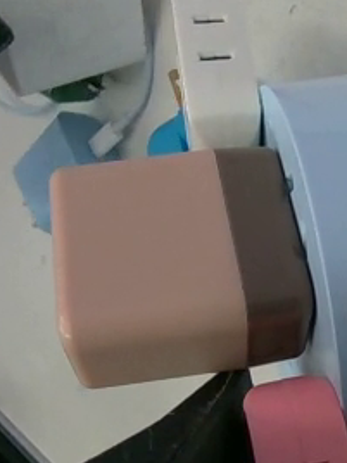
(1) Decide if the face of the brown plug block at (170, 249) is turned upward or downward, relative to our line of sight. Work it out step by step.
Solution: Normal (right, down, forward): (-0.13, -0.53, -0.84)
Result: Up.
